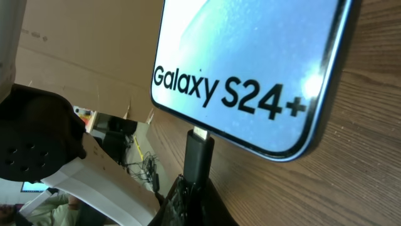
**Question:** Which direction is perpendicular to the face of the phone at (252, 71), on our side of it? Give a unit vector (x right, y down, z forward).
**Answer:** [-0.71, -0.07, -0.70]

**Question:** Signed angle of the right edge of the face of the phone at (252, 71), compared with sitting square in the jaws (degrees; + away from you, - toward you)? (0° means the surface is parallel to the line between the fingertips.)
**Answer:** -46

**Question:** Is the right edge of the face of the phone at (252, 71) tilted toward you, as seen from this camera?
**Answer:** yes

